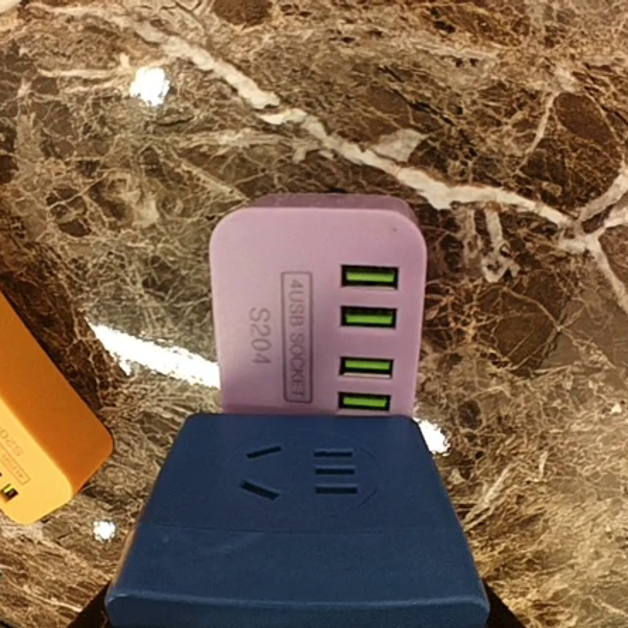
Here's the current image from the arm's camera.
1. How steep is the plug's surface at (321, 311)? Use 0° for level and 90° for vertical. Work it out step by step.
Normal (right, down, forward): x=-0.11, y=0.29, z=-0.95
Up: x=-0.13, y=0.32, z=-0.94
Result: 2 deg
